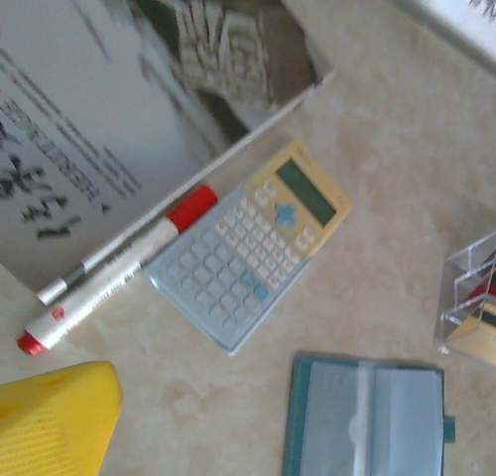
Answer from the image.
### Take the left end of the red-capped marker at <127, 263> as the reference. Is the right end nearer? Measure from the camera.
nope

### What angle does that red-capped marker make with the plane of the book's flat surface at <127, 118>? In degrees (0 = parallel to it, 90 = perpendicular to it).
0 deg

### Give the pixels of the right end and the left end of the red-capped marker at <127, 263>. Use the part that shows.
<212, 190> and <24, 351>

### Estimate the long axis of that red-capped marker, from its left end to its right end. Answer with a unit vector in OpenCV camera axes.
(0.64, -0.65, 0.41)

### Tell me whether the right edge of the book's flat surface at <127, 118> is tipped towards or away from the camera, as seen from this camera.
away

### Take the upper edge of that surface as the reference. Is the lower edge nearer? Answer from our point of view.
yep

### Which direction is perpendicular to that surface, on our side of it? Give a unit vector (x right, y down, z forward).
(0.38, -0.20, -0.90)

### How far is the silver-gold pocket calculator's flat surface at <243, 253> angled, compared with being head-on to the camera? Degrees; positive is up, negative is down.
12

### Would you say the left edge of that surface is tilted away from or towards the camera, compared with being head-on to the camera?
towards

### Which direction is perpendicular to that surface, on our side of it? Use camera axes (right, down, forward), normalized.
(0.38, -0.22, -0.90)

